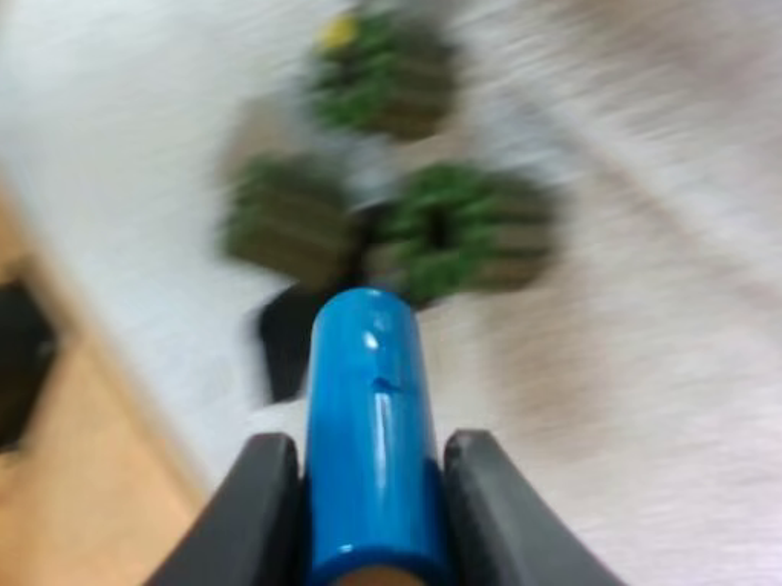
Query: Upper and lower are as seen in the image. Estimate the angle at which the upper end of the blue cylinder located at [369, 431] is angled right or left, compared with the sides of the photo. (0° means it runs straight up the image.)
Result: 3° left
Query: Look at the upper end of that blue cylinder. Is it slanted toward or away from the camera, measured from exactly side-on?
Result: Away
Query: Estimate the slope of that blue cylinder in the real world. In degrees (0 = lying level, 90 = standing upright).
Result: 39°
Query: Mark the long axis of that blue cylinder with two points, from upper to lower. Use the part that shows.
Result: [363, 288] and [376, 585]
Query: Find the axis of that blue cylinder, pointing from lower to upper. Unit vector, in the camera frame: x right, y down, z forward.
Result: [-0.05, -0.47, 0.88]
